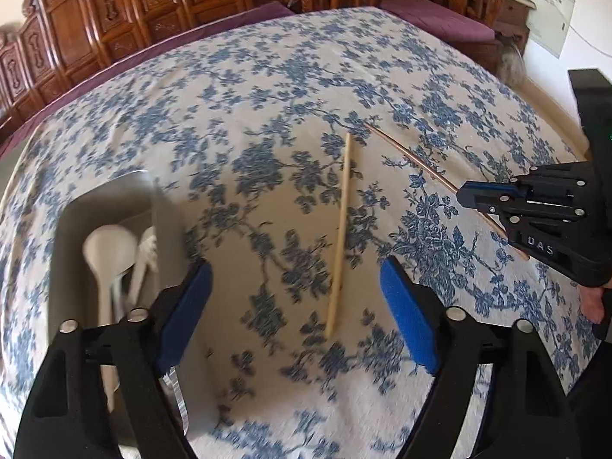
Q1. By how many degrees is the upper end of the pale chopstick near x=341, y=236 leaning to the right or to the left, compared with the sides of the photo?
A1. 6° to the right

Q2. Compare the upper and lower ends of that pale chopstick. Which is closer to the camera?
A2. the lower end

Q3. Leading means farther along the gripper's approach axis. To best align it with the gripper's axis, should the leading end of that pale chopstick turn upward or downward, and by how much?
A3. turn it 40° downward

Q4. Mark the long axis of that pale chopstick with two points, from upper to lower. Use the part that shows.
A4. x=348, y=132 and x=328, y=340

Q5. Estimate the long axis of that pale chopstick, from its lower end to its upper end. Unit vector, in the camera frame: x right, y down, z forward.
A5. (0.15, -0.88, 0.45)

